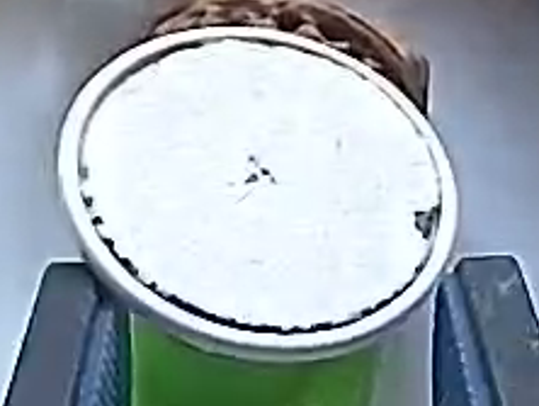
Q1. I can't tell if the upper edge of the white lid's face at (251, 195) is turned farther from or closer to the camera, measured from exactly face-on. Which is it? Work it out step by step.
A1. Normal (right, down, forward): [0.15, -0.55, -0.82]
Result: Farther

